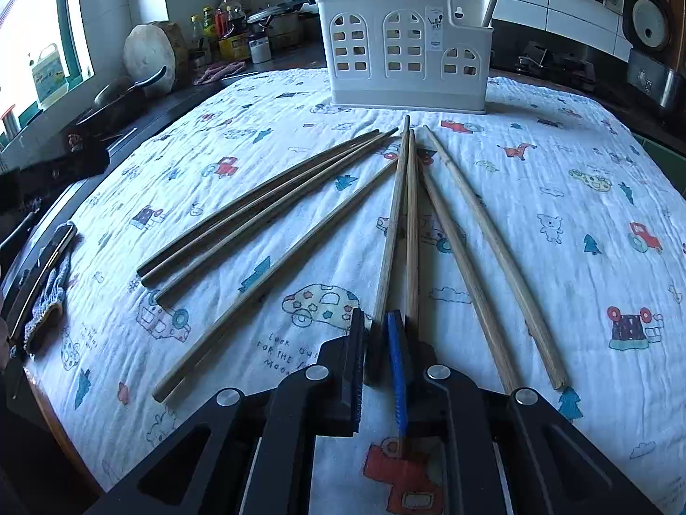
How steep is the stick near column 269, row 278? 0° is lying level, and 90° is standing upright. 0°
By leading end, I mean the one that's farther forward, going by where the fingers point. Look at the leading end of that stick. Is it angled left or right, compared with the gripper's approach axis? right
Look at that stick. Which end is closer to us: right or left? left
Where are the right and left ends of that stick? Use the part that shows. column 395, row 163 and column 154, row 398
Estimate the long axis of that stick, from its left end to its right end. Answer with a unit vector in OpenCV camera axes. (0.62, -0.65, 0.45)
